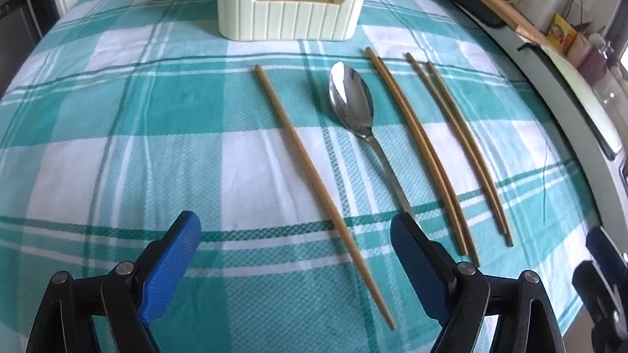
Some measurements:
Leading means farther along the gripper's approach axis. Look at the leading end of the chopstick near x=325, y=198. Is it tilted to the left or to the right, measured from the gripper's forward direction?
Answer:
to the left
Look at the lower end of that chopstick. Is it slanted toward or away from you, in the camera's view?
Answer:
toward me
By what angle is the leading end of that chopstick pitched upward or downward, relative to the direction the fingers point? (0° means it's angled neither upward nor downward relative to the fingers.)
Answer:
upward by 41 degrees
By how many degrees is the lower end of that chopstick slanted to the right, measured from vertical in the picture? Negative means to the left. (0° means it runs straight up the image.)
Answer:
28
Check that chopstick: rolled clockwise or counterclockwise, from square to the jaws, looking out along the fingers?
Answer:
counterclockwise
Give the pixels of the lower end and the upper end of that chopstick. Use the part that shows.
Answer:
x=393, y=329 and x=255, y=65
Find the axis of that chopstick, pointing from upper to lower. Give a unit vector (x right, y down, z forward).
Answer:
(0.43, 0.82, -0.38)
